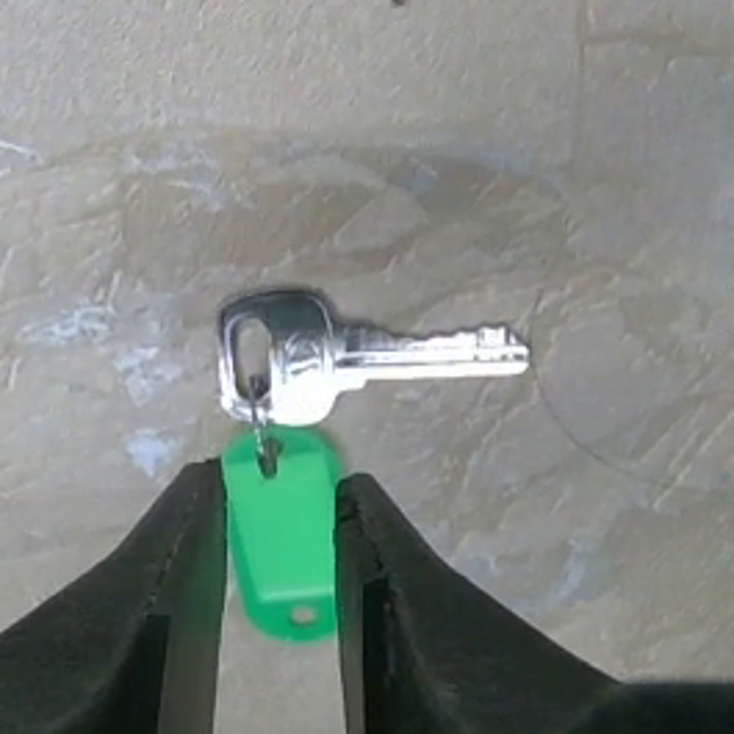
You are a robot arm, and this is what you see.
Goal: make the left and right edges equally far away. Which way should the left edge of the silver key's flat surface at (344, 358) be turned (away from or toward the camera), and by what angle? Turn it 4 degrees away from the camera.
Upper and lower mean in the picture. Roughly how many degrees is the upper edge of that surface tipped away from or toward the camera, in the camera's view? 21 degrees toward the camera.
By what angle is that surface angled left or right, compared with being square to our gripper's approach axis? 1 degree right.
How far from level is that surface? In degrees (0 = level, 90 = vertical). 4 degrees.
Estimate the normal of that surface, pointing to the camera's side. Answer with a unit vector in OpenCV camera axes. x=0.08, y=0.37, z=-0.93
